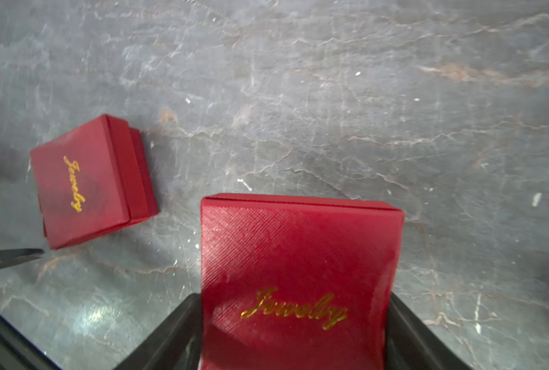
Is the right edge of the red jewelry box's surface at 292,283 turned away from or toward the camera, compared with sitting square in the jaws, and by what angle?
4° toward the camera
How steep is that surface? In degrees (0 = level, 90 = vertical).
8°
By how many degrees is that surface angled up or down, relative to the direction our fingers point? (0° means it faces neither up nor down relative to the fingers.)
23° up
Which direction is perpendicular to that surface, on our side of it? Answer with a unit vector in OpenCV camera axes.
(-0.16, 0.06, -0.99)
